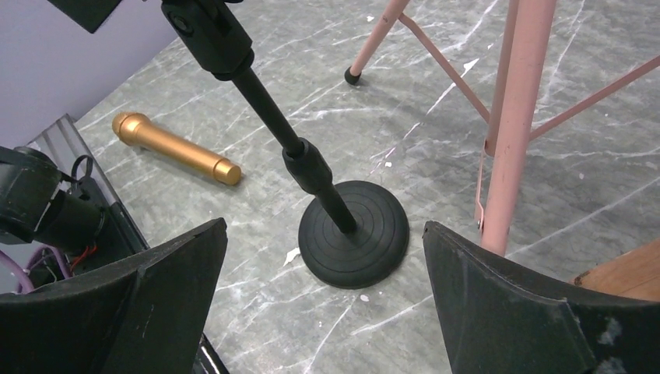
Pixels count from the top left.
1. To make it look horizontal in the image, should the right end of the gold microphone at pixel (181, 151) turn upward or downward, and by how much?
turn it 25° upward
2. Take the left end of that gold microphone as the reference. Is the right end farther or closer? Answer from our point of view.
closer
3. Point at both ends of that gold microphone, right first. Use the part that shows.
(240, 178) and (113, 119)
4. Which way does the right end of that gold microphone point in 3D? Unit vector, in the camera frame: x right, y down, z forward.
[0.84, 0.35, -0.42]
